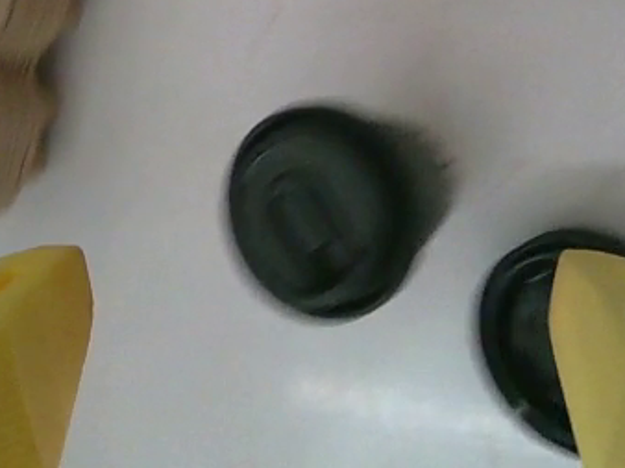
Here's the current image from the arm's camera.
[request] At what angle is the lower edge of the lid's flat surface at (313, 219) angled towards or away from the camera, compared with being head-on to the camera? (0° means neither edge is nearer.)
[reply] 8 degrees away
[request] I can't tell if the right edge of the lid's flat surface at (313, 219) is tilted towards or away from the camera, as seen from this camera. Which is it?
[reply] Towards
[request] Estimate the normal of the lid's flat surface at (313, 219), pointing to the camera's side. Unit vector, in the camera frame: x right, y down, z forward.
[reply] x=-0.46, y=0.13, z=-0.88
